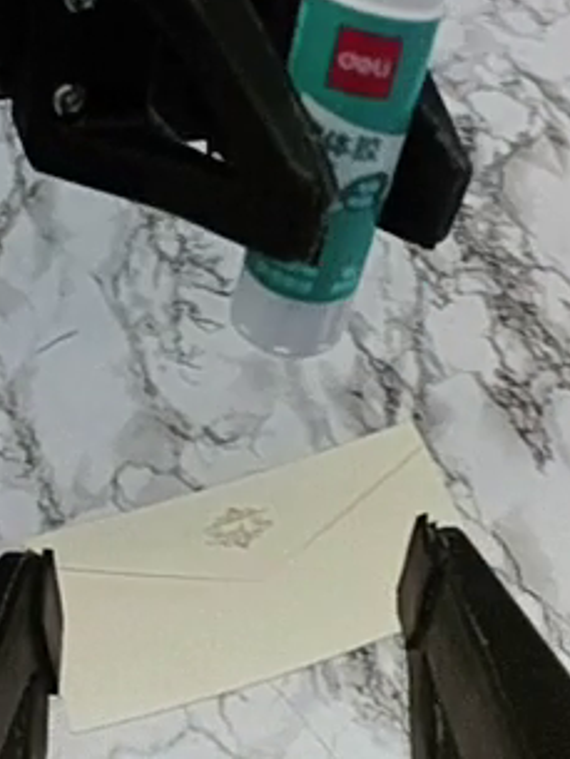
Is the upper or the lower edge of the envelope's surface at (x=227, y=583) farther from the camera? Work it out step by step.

Normal (right, down, forward): [0.01, -0.50, -0.87]
Result: The upper edge

